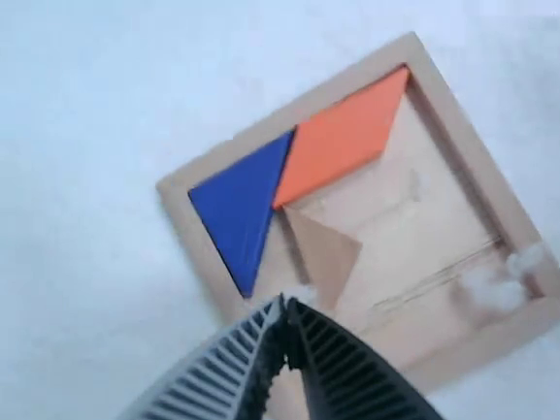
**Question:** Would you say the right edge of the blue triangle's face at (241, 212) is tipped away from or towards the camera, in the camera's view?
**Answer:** Towards.

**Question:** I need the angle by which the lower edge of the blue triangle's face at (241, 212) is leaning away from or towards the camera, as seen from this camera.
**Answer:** 4 degrees towards.

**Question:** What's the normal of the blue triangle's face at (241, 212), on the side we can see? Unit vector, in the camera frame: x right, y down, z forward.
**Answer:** [-0.14, -0.08, -0.99]

